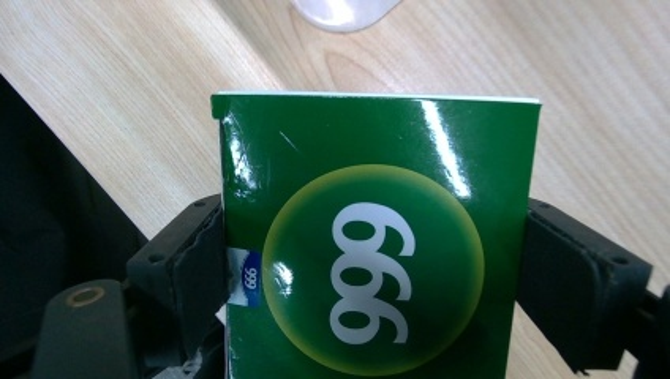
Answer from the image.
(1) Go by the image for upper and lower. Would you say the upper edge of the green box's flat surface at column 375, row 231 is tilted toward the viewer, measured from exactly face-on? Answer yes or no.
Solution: yes
